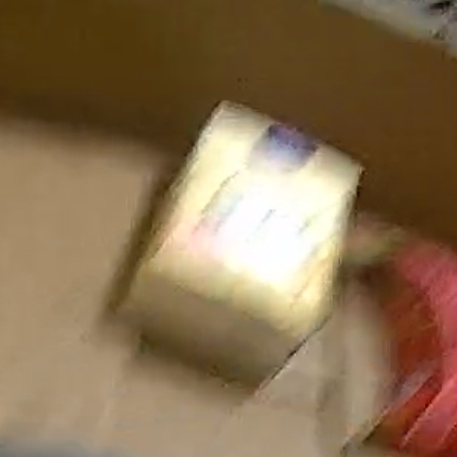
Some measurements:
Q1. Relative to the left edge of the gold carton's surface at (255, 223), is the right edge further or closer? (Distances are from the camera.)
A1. Further

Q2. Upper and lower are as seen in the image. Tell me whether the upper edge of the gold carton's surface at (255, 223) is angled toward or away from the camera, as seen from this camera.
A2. Away

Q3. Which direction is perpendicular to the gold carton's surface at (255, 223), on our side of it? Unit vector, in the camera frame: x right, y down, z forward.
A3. [0.32, -0.61, -0.73]

